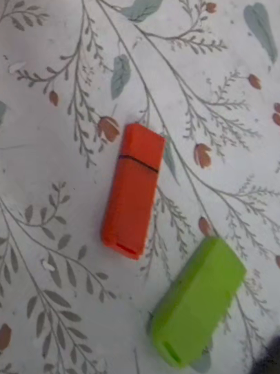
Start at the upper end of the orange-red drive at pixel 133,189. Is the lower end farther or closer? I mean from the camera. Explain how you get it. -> Ends: lower 122,255; upper 144,125
Axis, upper to lower (right, down, forward): [-0.22, 0.95, -0.24]
Result: closer
